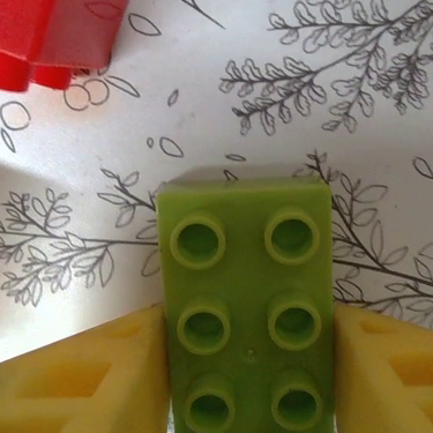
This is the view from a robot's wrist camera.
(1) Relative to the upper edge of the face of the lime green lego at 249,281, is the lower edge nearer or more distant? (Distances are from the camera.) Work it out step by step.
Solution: Normal (right, down, forward): [-0.04, 0.27, -0.96]
Result: More distant.
